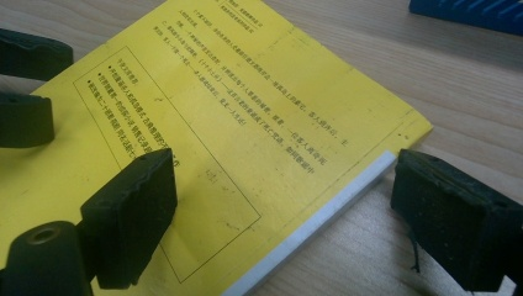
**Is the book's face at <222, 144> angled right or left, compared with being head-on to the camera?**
left

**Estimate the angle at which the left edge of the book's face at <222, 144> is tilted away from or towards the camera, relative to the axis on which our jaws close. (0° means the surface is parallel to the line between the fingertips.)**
away by 10 deg

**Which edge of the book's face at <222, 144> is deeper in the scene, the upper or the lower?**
upper

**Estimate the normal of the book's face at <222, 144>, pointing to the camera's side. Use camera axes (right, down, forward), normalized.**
(-0.16, -0.41, -0.90)

